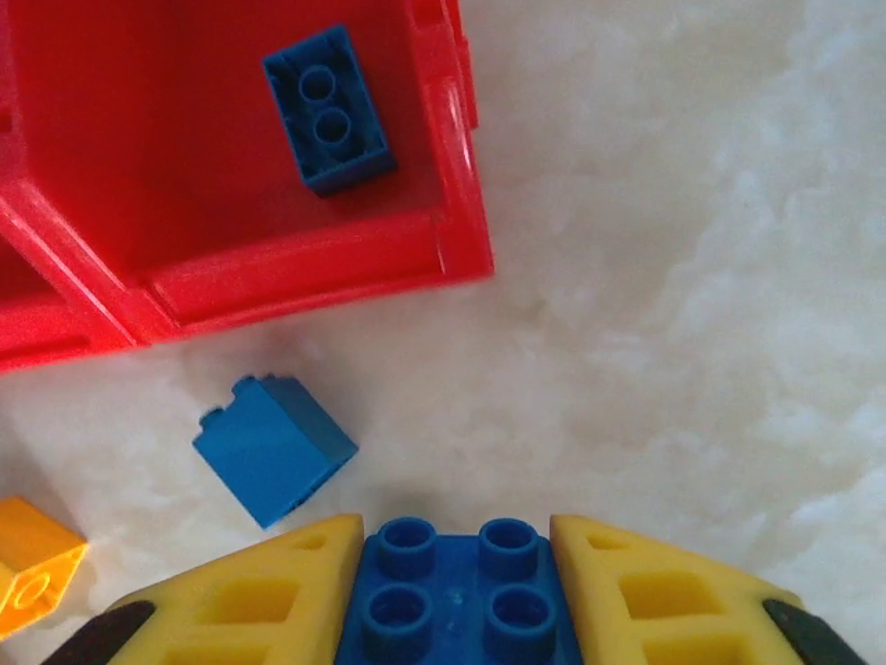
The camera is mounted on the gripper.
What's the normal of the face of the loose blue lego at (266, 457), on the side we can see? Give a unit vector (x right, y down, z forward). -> [-0.12, -0.06, -0.99]
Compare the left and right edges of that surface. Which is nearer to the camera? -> the right edge
